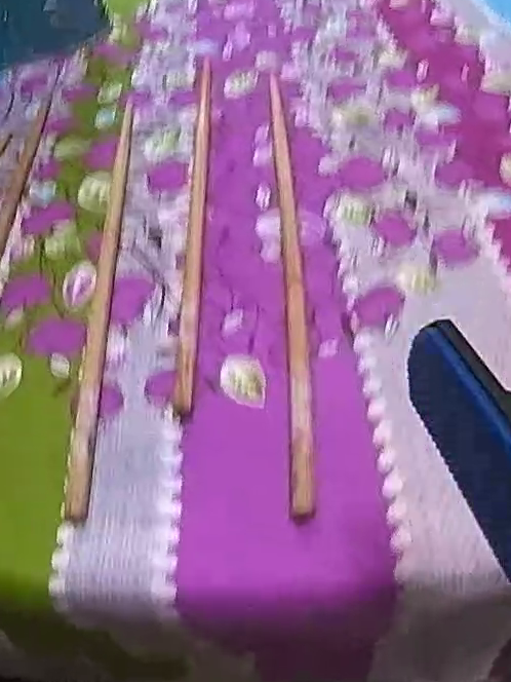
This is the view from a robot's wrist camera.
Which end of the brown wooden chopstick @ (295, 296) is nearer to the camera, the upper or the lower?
The lower end.

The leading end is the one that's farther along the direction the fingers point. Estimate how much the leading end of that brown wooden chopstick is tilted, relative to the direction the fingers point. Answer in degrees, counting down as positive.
-21

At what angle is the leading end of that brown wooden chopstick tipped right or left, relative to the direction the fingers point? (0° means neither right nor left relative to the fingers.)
Right by 7°.

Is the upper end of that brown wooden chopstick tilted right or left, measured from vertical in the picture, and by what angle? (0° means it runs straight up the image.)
Left by 4°.

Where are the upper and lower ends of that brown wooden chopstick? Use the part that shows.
(273, 72) and (304, 519)

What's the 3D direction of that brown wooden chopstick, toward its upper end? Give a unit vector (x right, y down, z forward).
x=-0.01, y=-0.79, z=0.62

